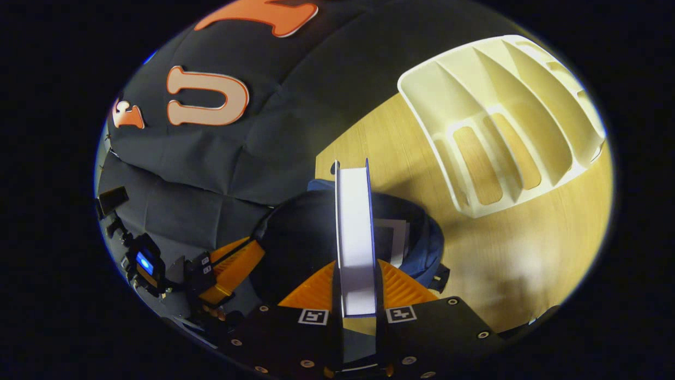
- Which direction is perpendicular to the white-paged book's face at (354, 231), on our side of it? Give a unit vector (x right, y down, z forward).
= (-0.11, -0.32, -0.94)
